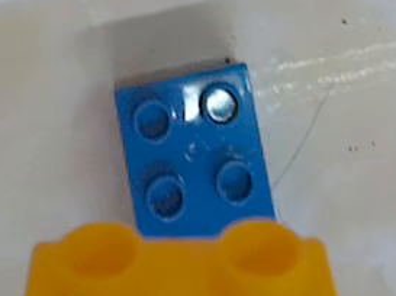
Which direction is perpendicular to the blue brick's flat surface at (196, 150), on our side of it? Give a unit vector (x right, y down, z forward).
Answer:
x=0.04, y=0.11, z=-0.99
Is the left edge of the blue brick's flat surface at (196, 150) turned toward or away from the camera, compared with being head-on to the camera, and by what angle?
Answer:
toward by 2 degrees
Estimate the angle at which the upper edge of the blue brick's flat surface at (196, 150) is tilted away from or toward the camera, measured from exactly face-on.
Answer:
toward by 6 degrees
